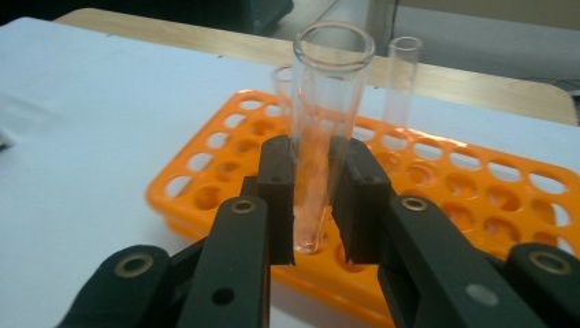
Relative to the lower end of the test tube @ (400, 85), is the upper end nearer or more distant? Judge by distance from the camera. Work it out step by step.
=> Ends: upper (406, 37); lower (394, 129)
Axis, lower to upper (right, down, forward): x=-0.17, y=-0.62, z=-0.77
Result: Nearer.
